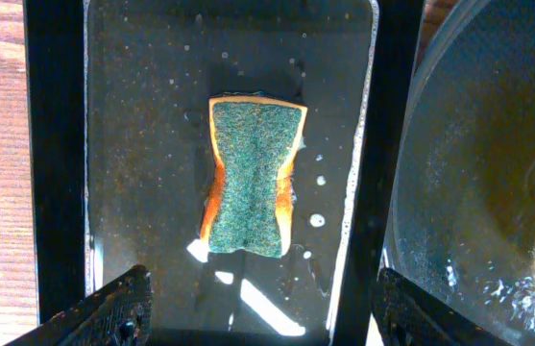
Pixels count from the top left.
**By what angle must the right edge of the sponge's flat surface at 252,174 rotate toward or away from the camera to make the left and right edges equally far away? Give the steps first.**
Normal (right, down, forward): (0.06, 0.19, -0.98)
Result: 0°

